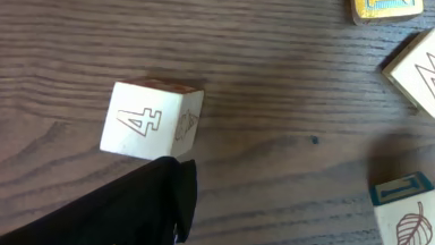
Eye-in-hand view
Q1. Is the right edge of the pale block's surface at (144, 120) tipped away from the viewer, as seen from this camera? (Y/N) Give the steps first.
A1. Normal (right, down, forward): [-0.29, 0.13, -0.95]
Result: N

